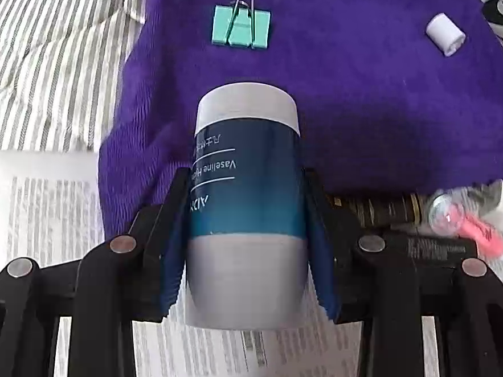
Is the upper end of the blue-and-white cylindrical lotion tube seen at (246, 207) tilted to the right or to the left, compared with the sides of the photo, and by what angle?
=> right by 3 degrees
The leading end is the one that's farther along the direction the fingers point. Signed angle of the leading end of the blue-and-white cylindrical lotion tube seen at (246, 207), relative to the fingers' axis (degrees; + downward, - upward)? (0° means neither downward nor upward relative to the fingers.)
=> -44
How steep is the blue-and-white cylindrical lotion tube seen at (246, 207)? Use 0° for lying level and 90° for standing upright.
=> 7 degrees
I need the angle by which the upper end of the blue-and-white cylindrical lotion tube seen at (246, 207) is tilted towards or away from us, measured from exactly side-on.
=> away by 13 degrees
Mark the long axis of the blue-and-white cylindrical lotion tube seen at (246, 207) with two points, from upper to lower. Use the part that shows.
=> (252, 82) and (239, 330)
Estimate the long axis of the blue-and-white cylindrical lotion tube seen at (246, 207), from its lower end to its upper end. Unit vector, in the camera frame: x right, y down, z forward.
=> [0.04, -0.97, 0.25]
